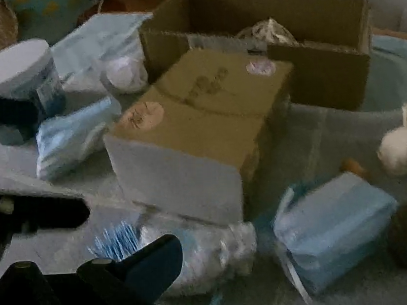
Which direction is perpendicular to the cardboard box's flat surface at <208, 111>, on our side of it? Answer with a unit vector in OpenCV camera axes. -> (-0.08, -0.73, -0.68)
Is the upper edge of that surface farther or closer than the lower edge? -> Farther
